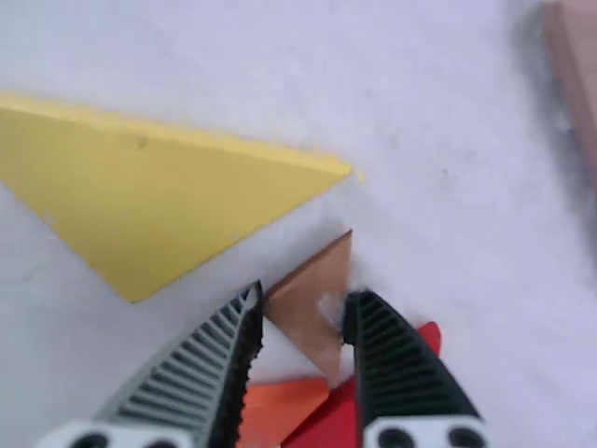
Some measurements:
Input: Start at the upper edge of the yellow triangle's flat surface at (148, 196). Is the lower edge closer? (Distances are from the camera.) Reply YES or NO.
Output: NO
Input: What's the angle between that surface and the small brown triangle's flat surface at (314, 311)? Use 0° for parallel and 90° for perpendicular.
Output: 3°
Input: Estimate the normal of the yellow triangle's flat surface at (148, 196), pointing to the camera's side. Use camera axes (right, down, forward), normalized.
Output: (0.03, 0.44, -0.90)
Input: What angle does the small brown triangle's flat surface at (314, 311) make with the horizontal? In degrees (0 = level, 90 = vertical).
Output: 2°
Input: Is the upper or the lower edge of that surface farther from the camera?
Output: lower
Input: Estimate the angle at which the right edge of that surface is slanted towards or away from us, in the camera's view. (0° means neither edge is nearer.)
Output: away by 7°
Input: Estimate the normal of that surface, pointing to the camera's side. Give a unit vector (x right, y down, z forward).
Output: (0.07, 0.48, -0.88)
